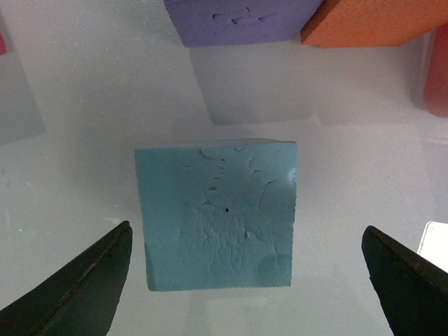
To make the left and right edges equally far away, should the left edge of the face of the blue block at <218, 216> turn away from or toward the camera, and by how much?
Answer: Turn it away from the camera by 1°.
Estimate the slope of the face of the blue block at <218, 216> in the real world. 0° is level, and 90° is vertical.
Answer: 1°.
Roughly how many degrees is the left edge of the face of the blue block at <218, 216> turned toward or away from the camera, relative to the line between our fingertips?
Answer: Toward by 1°.
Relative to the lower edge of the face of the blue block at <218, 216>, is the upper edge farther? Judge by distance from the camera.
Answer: Nope.
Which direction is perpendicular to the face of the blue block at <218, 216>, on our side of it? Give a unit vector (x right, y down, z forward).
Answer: [0.03, 0.12, -0.99]
